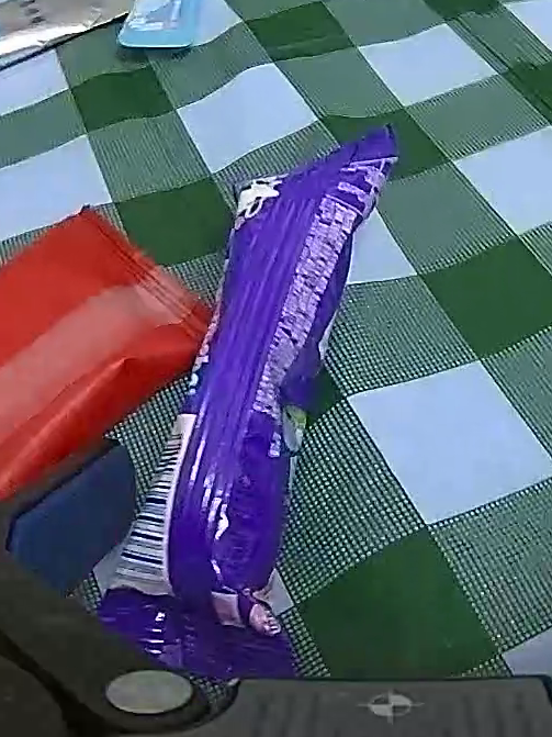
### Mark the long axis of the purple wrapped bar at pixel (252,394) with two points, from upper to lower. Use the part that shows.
(332,113) and (182,674)

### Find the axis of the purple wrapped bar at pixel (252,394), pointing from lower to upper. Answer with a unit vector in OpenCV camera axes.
[0.23, -0.88, 0.41]

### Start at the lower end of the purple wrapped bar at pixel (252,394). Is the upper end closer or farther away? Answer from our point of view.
Farther away.

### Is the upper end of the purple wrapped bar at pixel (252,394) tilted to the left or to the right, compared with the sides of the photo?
Right.

